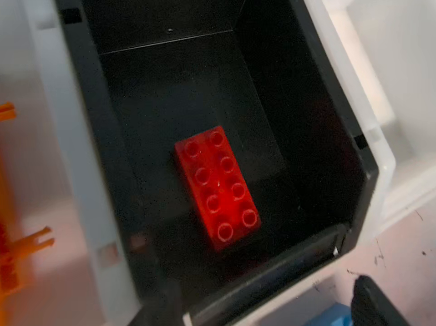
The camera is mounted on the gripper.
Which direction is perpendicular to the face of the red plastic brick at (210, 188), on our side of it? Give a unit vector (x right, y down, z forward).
x=0.10, y=-0.15, z=-0.98
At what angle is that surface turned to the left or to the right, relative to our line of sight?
4 degrees right.
